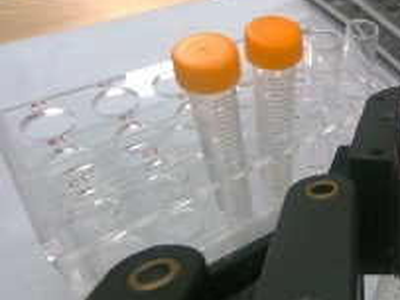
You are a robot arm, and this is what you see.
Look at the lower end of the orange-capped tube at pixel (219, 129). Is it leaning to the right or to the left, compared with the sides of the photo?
right
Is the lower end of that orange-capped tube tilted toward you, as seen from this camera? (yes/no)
no
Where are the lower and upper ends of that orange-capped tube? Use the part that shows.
(240, 222) and (198, 34)
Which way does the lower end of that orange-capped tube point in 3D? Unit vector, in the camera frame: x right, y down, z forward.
x=0.17, y=0.65, z=0.74
